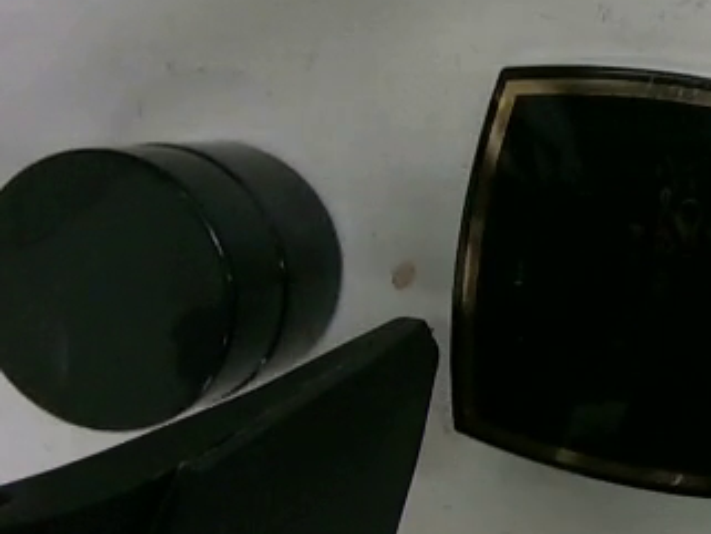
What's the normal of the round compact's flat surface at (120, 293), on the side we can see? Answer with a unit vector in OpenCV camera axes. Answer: [-0.46, 0.15, -0.88]
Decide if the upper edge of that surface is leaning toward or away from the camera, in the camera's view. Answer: Toward.
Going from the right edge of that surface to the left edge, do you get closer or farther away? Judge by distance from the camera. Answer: Farther away.
